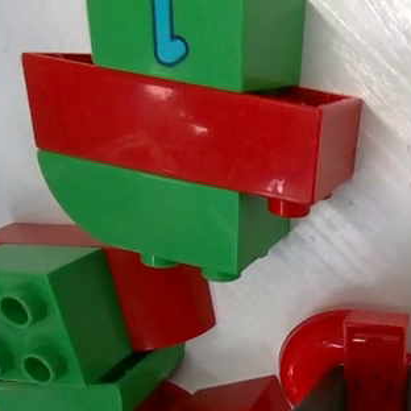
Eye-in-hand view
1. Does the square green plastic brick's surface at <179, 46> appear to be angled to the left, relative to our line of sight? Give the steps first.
Normal (right, down, forward): [-0.48, 0.26, -0.84]
Result: yes
